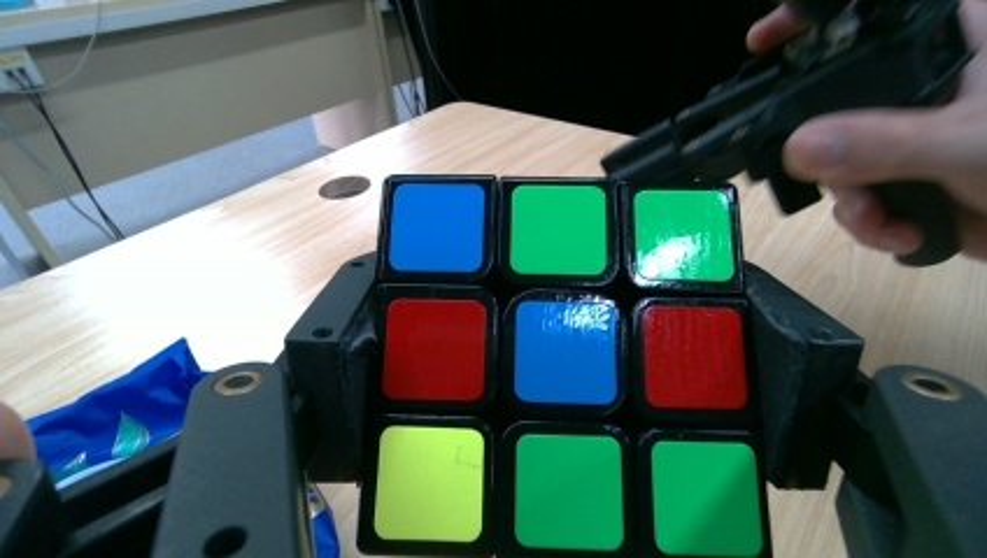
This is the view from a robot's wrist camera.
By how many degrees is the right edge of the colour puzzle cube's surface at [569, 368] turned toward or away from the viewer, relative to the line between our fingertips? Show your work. Normal (right, down, forward): x=-0.05, y=-0.22, z=-0.97
Line between the fingertips: x=1.00, y=0.00, z=0.00
Result: 3 degrees toward.
